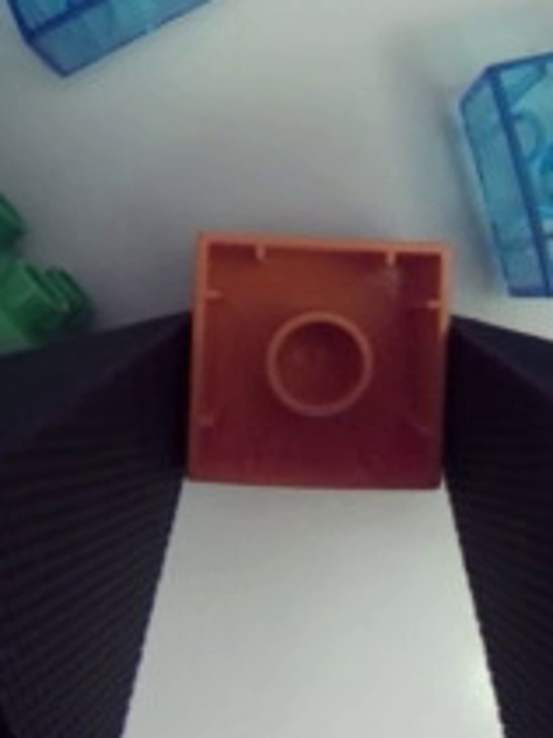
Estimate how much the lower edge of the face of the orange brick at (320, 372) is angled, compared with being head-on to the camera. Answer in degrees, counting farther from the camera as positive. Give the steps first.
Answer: Normal (right, down, forward): [-0.02, 0.09, -1.00]
Result: 5
